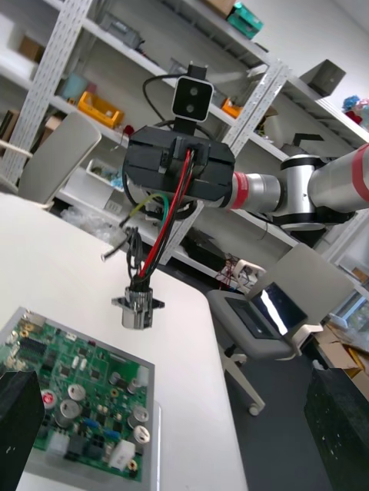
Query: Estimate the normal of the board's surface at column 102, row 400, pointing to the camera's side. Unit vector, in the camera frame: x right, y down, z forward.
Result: x=0.52, y=-0.80, z=-0.29
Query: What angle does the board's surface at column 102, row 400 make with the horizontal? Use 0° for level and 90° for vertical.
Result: 1°
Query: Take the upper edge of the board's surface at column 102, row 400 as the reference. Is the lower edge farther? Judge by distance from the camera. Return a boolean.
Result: false
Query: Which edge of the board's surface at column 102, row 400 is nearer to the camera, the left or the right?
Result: the left edge
